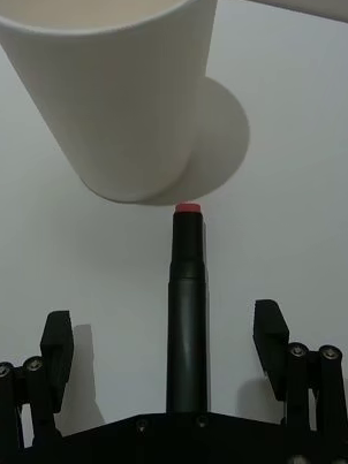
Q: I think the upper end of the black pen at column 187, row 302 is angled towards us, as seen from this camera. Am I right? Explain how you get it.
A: Ends: upper column 188, row 203; lower column 186, row 412
Axis, lower to upper (right, down, forward): (0.03, -0.92, 0.39)
Result: no
